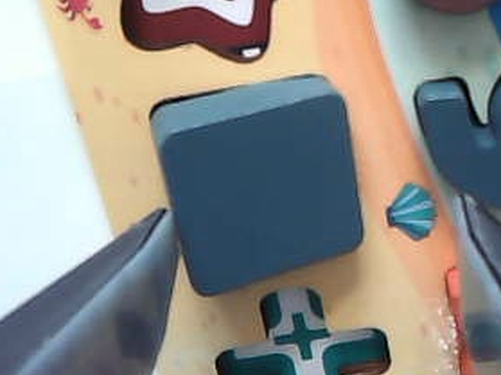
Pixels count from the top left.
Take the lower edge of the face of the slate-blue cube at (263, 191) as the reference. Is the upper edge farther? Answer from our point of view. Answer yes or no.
No
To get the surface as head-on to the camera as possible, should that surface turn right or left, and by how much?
Turn it left by 8 deg
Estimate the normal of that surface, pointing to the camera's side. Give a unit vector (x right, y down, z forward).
x=0.11, y=0.44, z=-0.89
